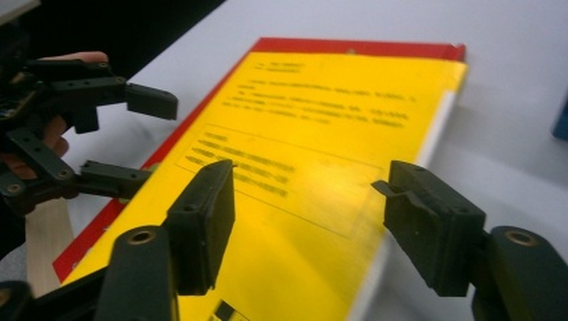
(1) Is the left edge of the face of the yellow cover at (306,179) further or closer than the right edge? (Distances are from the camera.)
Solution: further
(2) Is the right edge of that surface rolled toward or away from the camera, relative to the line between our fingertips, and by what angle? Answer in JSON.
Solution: {"direction": "toward", "degrees": 20}
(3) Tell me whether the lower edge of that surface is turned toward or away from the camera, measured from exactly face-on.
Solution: toward
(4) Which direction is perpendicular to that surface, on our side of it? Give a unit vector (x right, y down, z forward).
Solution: x=-0.34, y=-0.54, z=-0.77
